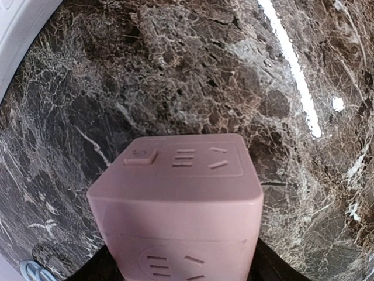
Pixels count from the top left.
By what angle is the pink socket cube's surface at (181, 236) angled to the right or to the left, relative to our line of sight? to the left by 8 degrees
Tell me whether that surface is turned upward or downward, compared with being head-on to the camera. downward
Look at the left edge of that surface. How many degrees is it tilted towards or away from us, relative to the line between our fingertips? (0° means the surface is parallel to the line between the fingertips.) away from us by 5 degrees
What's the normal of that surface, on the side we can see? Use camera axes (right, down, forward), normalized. [-0.07, 0.32, -0.94]
